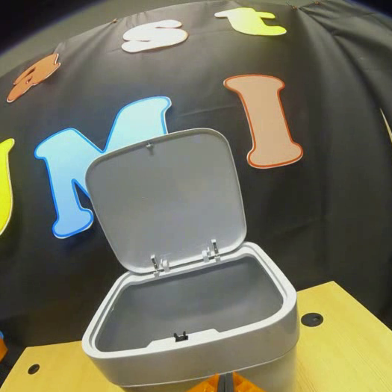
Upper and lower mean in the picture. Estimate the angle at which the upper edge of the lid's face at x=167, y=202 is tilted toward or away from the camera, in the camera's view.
Toward the camera by 12 degrees.
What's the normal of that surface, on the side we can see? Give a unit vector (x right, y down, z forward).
(0.06, 0.18, -0.98)
